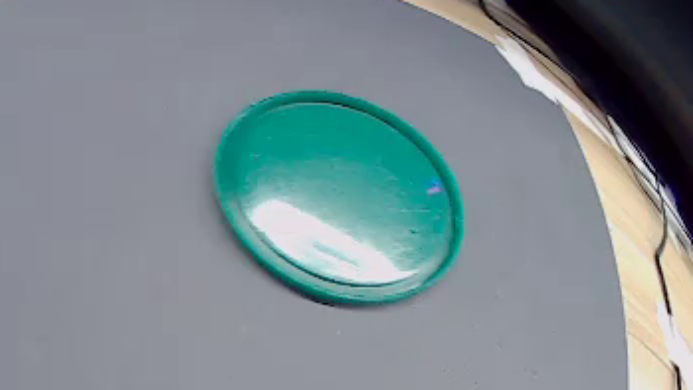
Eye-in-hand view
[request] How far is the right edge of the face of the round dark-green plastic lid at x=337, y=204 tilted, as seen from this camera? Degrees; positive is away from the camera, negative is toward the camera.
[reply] 11
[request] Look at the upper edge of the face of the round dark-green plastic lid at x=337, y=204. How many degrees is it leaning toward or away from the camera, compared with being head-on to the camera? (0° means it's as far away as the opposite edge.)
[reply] Away from the camera by 27 deg.
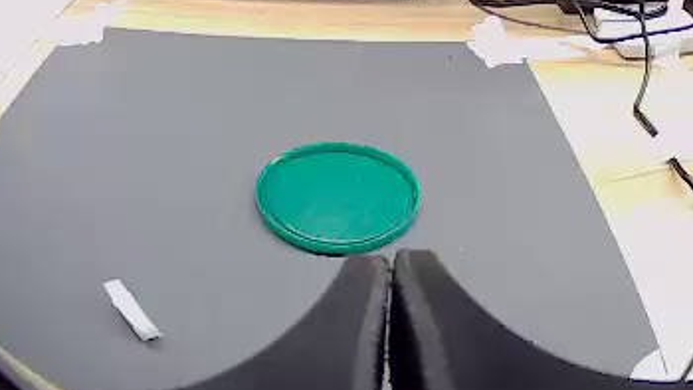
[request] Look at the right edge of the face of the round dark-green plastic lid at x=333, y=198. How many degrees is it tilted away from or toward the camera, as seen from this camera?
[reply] Toward the camera by 1 deg.
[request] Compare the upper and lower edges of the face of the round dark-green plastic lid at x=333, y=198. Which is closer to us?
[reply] The lower edge.
